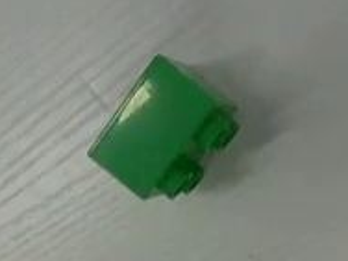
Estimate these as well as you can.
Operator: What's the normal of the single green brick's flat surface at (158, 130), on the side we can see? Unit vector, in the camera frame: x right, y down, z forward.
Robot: [-0.19, 0.01, -0.98]
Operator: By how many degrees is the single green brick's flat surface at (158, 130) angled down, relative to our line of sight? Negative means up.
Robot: 1
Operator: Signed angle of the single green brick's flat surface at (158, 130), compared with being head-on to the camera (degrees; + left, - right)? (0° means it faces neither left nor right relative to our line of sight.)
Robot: 12
